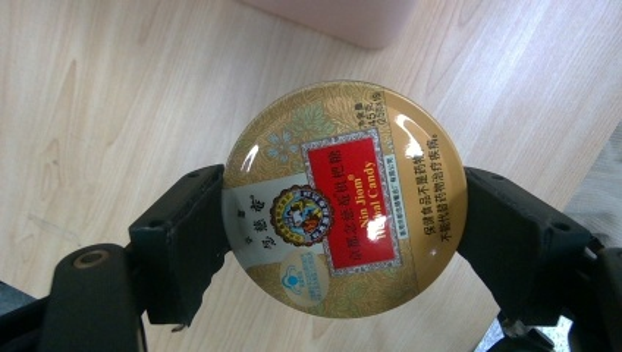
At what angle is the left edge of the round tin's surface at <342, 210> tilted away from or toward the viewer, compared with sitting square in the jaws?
away by 2 deg
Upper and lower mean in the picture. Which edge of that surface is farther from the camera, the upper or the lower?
lower
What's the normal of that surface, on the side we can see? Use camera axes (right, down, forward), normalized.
(-0.04, 0.18, -0.98)
